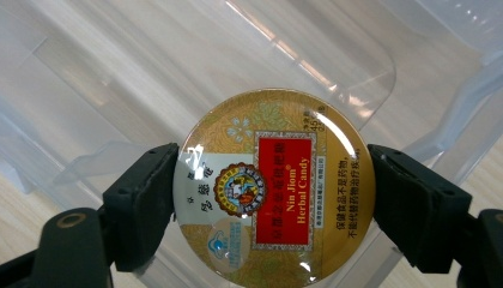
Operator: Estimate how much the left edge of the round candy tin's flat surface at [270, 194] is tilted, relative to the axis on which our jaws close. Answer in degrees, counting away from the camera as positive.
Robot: 0
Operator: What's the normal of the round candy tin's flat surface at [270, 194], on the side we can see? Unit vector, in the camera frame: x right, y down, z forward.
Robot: (0.02, -0.04, -1.00)
